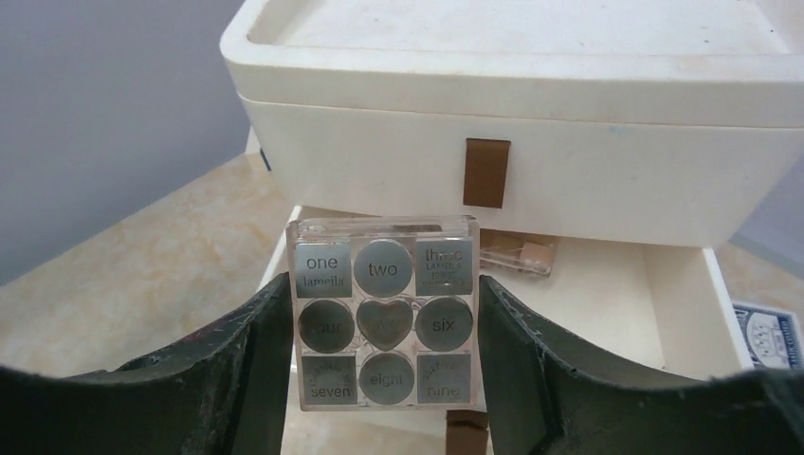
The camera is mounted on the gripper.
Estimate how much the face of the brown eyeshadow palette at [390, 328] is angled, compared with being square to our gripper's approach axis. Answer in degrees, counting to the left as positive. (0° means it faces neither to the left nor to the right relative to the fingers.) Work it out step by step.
Normal (right, down, forward): (0.05, 0.12, -0.99)
Fingers: (0.00, -0.76, 0.65)
Result: -3
